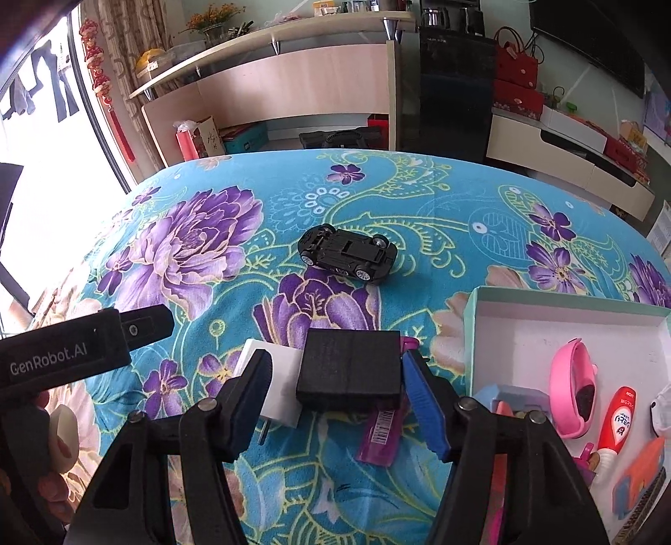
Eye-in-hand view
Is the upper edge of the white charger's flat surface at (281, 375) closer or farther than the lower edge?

Farther

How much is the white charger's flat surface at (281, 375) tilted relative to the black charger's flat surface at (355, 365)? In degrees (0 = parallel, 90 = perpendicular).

2 degrees

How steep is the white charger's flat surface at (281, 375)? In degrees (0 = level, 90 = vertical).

2 degrees

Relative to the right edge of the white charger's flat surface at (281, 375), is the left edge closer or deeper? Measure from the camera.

Deeper

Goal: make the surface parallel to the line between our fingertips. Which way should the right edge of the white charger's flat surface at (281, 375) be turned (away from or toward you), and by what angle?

Turn it away from me by 7 degrees

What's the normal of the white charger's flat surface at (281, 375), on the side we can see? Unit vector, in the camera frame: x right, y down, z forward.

(-0.11, -0.67, -0.74)

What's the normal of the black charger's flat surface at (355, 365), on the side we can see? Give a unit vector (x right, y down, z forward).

(-0.11, -0.70, -0.71)

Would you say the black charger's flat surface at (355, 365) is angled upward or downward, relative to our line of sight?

Up

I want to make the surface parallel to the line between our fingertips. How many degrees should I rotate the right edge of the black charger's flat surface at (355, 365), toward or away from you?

Turn it away from me by 7 degrees

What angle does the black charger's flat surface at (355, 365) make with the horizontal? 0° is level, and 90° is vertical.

4 degrees

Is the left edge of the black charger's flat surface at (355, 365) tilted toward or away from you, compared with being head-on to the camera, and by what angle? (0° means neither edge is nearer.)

Away by 3 degrees

